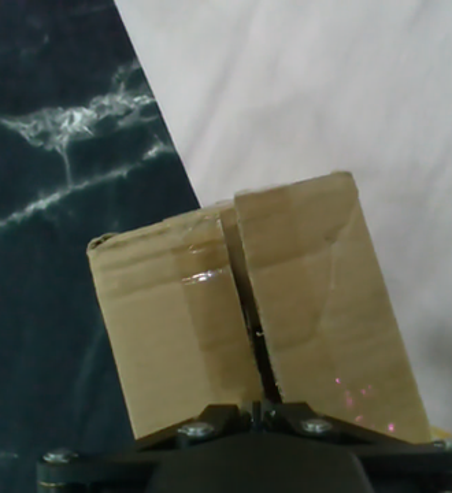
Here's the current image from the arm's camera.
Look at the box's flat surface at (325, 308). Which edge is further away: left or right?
the right edge
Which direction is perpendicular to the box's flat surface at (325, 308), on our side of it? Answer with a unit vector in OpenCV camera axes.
[0.41, -0.15, -0.90]
